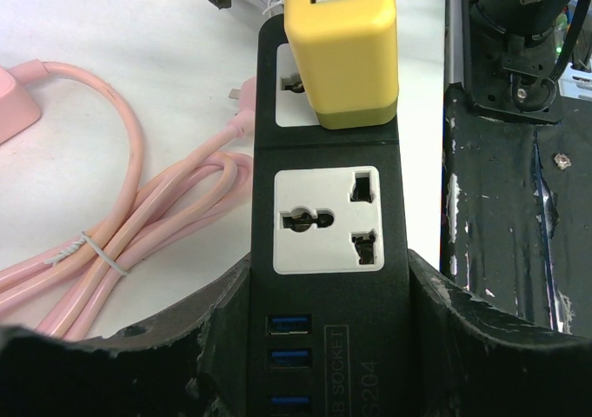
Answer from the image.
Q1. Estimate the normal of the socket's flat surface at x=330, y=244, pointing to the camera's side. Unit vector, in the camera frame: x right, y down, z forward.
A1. [-0.14, -0.24, -0.96]

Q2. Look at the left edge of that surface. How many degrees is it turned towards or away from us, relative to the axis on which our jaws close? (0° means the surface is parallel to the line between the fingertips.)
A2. Away by 2°

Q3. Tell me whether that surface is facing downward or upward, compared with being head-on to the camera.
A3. Up

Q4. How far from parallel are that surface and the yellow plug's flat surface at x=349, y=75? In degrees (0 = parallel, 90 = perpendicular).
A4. 85°

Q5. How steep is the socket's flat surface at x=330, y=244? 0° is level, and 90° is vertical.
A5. 14°

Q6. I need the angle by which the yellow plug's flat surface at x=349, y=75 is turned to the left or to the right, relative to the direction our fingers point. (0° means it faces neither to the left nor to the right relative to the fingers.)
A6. Right by 1°

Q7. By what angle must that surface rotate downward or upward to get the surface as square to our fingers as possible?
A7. Turn it up by 21°

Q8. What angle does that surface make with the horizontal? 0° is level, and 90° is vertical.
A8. 85°

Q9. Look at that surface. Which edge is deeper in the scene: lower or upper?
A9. Lower

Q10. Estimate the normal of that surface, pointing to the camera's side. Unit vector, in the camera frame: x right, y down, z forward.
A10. [-0.02, 0.95, -0.32]

